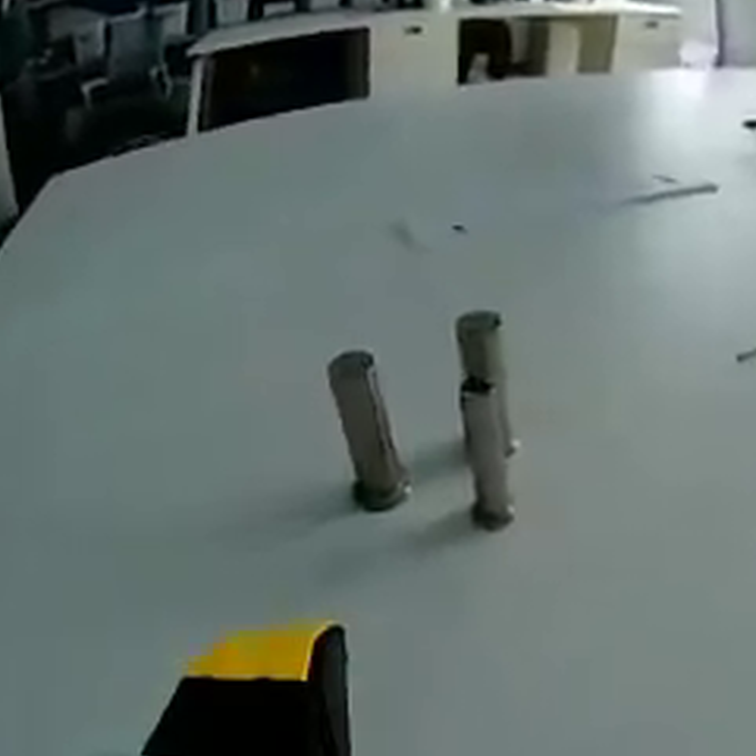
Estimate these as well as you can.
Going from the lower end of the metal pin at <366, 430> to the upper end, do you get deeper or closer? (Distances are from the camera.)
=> Closer.
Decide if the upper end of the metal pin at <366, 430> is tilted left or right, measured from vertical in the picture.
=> Left.
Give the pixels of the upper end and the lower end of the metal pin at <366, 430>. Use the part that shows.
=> <347, 352> and <389, 508>
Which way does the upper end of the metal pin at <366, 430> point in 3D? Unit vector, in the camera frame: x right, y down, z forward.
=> [-0.18, -0.83, -0.52]
